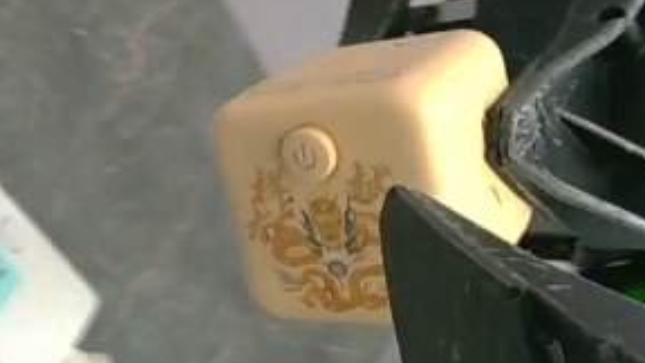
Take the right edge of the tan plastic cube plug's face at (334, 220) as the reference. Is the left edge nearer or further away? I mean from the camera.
Further away
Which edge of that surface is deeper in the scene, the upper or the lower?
The lower edge
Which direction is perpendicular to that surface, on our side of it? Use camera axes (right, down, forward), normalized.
(-0.37, 0.34, -0.86)
